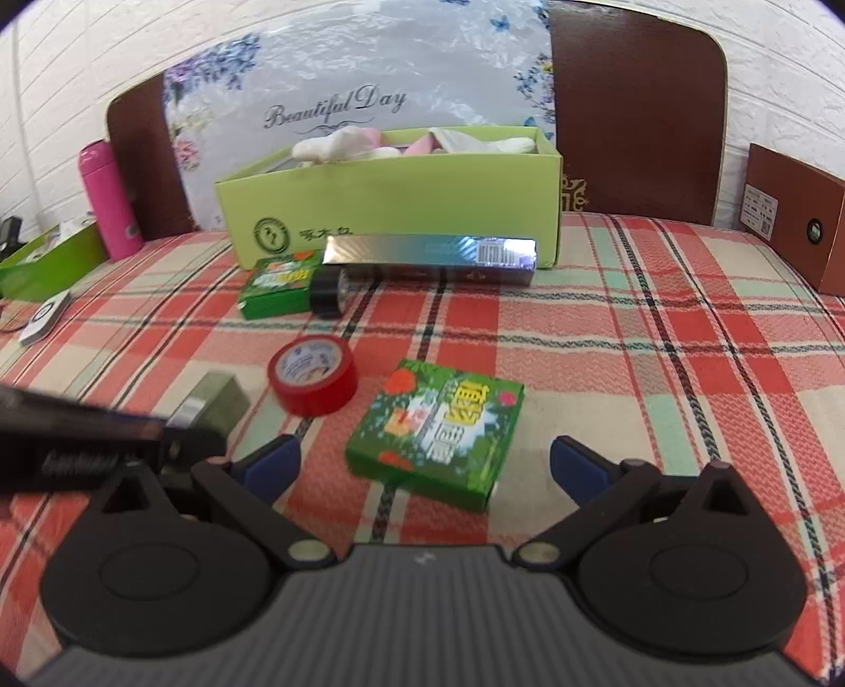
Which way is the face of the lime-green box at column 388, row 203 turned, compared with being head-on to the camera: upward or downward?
downward
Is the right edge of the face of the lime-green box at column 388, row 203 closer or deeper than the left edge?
closer
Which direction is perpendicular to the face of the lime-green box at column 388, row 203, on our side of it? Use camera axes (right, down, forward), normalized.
(-0.18, 0.64, -0.75)
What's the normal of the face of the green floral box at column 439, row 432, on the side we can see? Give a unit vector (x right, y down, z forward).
(-0.08, -0.76, -0.64)
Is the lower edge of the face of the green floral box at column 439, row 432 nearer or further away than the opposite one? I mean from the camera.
nearer
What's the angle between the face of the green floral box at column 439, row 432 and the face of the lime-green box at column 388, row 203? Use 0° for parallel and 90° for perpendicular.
89 deg
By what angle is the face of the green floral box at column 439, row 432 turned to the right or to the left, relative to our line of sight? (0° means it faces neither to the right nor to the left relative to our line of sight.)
4 deg to the left
